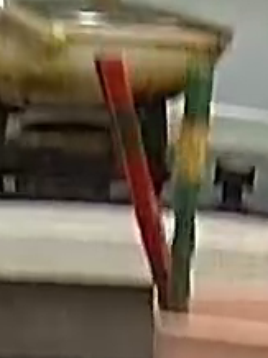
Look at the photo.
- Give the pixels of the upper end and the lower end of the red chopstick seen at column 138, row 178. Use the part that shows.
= column 107, row 52 and column 170, row 305
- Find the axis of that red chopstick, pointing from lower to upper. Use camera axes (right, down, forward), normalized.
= [-0.25, -0.96, -0.13]
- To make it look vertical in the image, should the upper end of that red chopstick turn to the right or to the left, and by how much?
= Turn it right by 14°.
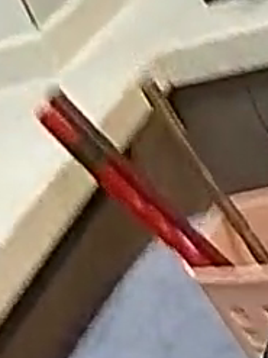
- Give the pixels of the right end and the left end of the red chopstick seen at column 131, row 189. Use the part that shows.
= column 219, row 274 and column 45, row 102
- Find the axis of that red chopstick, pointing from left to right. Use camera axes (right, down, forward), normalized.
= [0.69, 0.68, 0.23]
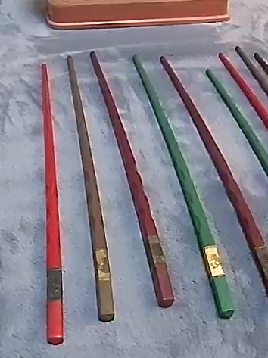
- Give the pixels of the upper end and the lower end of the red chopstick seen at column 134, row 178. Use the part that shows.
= column 91, row 52 and column 167, row 306
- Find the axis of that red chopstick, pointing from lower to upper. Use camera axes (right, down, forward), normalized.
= [-0.20, -0.68, 0.71]
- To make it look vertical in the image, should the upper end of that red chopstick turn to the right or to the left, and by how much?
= Turn it right by 17°.
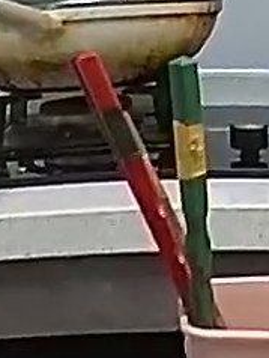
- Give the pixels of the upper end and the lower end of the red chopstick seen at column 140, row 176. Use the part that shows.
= column 82, row 50 and column 195, row 305
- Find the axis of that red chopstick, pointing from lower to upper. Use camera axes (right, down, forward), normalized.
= [-0.39, -0.91, -0.17]
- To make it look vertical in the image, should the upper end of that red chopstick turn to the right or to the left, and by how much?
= Turn it right by 24°.
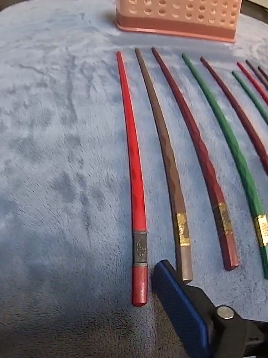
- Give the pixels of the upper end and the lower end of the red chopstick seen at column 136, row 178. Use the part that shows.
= column 117, row 51 and column 140, row 306
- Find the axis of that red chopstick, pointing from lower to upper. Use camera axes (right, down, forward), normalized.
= [-0.06, -0.83, 0.55]
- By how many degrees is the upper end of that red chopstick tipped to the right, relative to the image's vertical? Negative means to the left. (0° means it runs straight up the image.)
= -5
